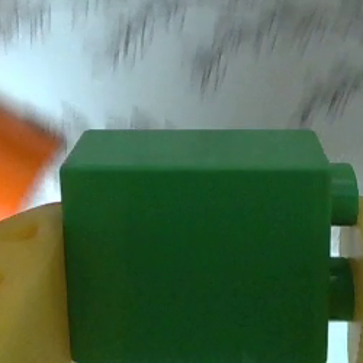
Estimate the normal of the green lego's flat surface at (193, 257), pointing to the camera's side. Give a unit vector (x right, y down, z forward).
x=-0.02, y=0.35, z=-0.94
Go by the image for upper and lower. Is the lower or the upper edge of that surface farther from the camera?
Lower.
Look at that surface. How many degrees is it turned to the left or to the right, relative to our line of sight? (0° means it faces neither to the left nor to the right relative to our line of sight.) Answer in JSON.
{"direction": "none", "degrees": 0}
